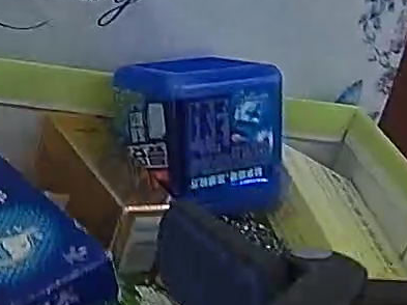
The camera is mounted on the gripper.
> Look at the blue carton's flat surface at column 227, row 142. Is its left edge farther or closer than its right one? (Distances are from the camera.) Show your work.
Normal (right, down, forward): (0.54, 0.16, -0.83)
Result: closer
